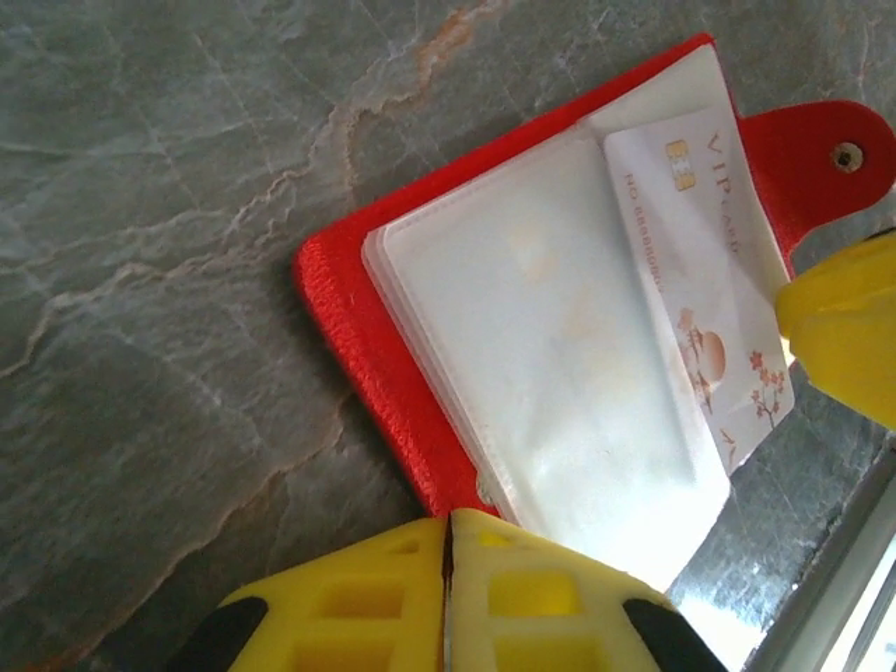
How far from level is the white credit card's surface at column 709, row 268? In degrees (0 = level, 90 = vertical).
1°.
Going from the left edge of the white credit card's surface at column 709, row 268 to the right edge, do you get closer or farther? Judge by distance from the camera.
Farther.
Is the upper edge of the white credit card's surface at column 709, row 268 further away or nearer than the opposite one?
Further away.
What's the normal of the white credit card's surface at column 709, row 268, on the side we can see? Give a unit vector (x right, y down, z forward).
x=0.58, y=-0.10, z=-0.81
